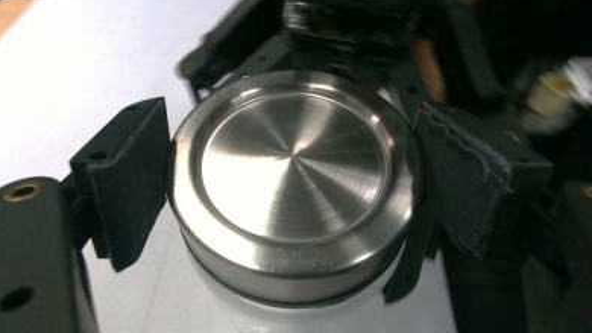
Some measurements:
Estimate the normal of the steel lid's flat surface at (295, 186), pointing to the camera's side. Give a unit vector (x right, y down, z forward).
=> (0.03, -0.52, -0.86)
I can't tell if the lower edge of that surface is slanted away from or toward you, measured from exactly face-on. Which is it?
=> toward me
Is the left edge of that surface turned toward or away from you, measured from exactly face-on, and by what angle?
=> toward me by 2 degrees
